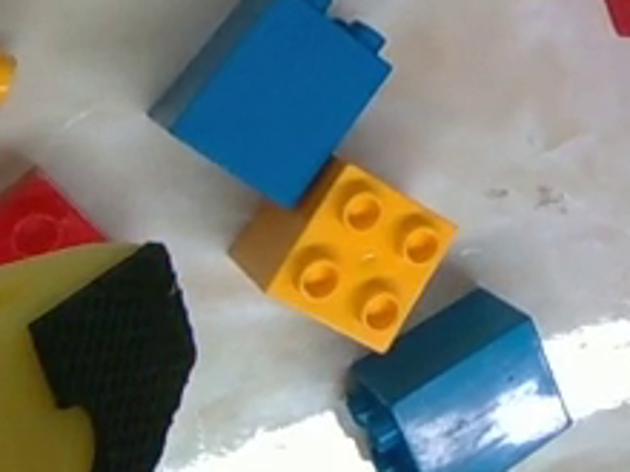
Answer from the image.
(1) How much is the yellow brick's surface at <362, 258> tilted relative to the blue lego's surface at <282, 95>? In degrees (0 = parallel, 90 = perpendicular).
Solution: 1 degree.
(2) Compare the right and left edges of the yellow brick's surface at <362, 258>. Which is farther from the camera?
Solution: The right edge.
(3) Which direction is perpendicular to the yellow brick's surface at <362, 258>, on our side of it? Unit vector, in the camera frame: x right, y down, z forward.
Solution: (0.24, 0.21, -0.95)
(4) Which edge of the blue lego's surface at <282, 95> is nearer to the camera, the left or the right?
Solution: The left edge.
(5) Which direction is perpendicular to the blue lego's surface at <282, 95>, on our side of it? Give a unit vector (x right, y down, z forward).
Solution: (0.24, 0.19, -0.95)
